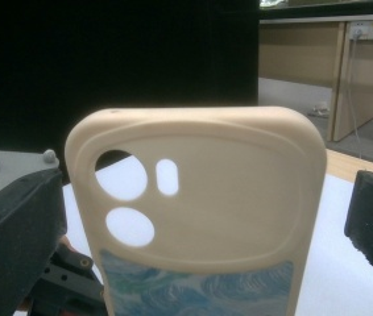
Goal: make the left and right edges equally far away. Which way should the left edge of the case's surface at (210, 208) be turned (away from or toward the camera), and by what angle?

turn it toward the camera by 6 deg

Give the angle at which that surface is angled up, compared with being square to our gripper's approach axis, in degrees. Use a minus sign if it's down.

-11

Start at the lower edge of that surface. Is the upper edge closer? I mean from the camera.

yep

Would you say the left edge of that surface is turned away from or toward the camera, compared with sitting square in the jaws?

away

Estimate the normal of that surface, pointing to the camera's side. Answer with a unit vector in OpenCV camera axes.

[-0.14, 0.48, -0.87]

